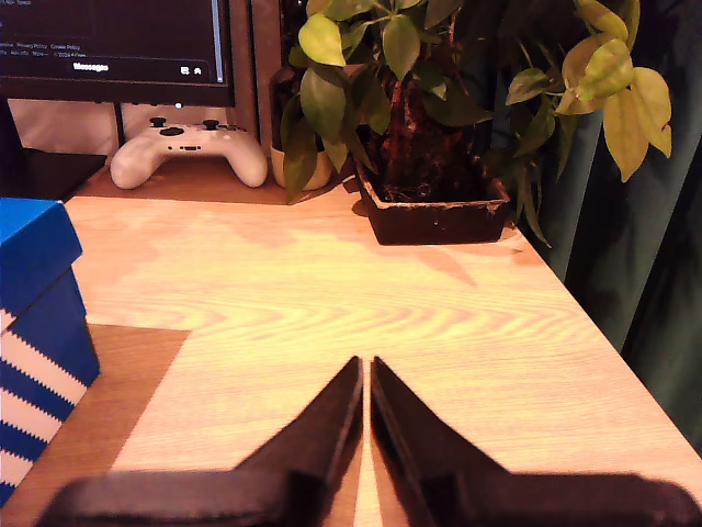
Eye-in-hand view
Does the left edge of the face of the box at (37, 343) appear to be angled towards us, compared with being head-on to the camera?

yep

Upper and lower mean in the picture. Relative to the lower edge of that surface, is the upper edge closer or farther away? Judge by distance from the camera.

closer

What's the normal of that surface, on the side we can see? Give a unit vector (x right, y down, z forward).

x=0.99, y=0.15, z=-0.01

